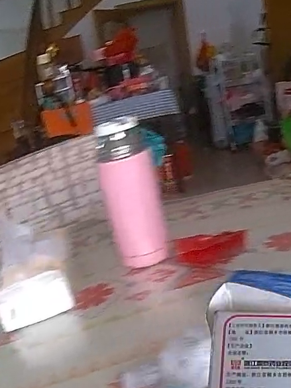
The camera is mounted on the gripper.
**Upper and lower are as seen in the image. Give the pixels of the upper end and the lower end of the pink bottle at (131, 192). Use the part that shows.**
(119, 118) and (147, 266)

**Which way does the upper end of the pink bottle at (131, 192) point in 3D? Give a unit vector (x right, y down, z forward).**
[-0.19, -0.95, -0.24]

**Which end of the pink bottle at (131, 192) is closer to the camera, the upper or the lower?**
the upper end

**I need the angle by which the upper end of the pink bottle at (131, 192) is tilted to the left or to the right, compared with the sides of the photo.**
11° to the left

